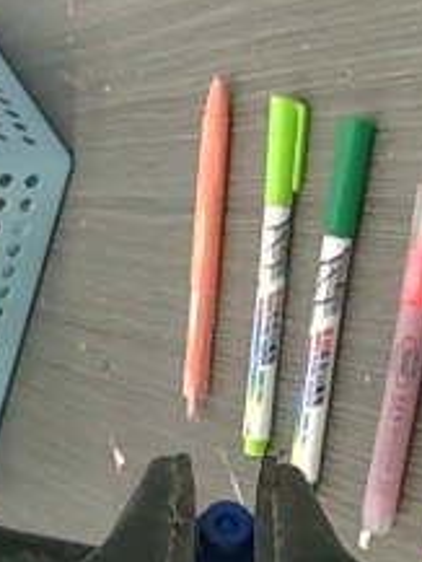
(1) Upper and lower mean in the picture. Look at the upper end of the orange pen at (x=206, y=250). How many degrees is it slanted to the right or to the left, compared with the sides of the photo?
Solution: 4 deg right
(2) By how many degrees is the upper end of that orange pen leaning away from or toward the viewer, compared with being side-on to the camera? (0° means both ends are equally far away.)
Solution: 5 deg toward
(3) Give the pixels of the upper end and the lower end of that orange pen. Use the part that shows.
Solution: (x=219, y=78) and (x=193, y=418)
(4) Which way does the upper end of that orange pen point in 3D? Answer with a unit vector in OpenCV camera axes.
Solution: [0.08, -0.99, -0.12]
